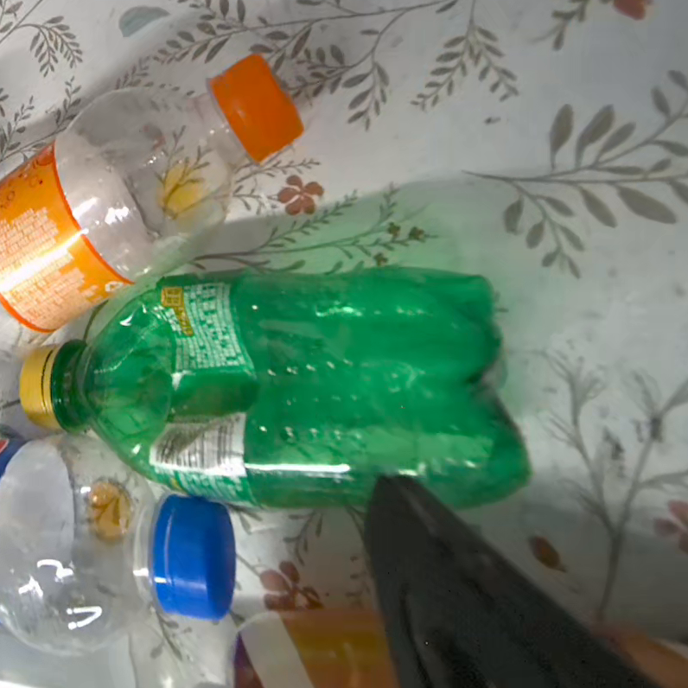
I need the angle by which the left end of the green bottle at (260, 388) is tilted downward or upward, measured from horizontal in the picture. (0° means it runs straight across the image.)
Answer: 2° down
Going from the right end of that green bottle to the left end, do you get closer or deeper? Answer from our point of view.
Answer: deeper
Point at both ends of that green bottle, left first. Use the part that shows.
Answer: (50, 394) and (512, 380)
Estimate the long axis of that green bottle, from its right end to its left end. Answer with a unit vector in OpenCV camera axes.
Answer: [-0.96, 0.11, 0.24]
